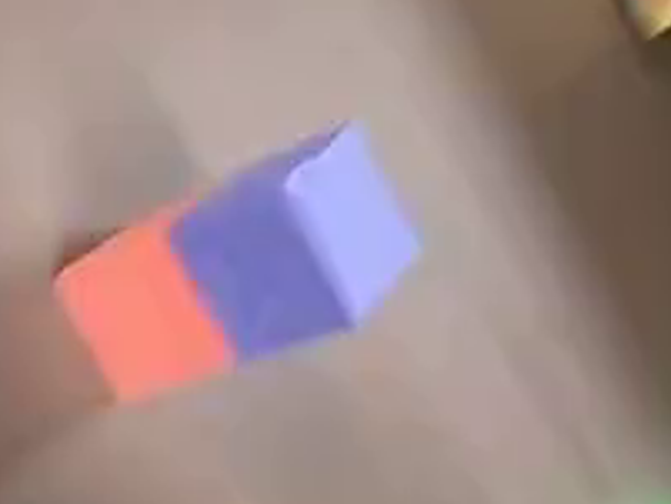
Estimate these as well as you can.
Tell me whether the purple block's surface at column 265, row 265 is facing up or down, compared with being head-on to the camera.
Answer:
down
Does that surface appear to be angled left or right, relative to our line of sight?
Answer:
left
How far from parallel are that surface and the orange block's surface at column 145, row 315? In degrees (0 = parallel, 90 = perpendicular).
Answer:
0°
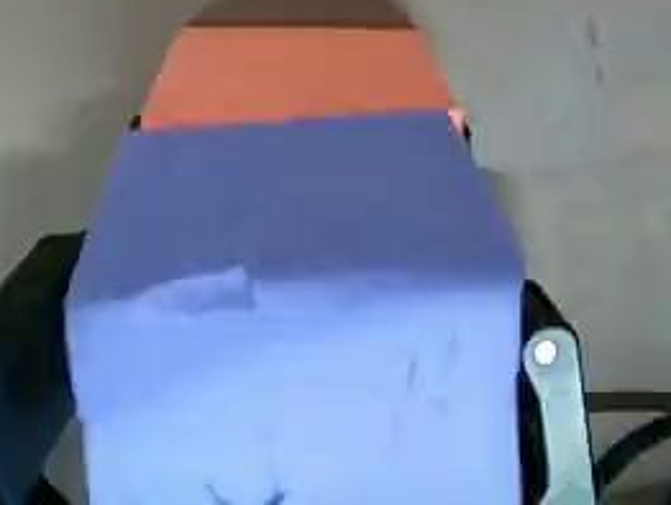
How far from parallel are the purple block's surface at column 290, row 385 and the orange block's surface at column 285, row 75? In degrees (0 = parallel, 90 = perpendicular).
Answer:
90°
